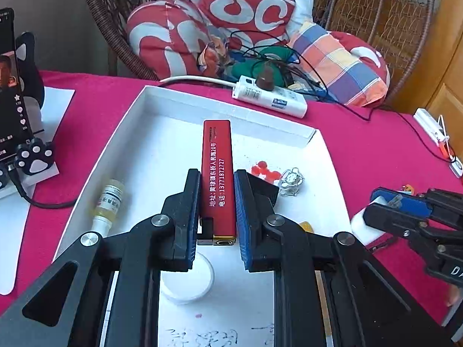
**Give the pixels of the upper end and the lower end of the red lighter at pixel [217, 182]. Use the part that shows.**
[215, 120] and [219, 245]

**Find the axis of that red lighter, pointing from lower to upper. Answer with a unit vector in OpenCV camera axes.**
[-0.06, -0.84, 0.54]

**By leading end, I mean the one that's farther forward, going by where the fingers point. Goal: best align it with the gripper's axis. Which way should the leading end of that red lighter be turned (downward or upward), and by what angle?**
Turn it down by 29 degrees.

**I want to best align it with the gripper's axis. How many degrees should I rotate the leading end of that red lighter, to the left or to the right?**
Turn it right by 1 degree.

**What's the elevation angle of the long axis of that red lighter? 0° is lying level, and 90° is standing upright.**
4 degrees.

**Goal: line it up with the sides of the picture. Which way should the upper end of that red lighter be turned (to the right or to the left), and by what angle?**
Turn it right by 2 degrees.

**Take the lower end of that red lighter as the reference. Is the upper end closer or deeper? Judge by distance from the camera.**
Deeper.

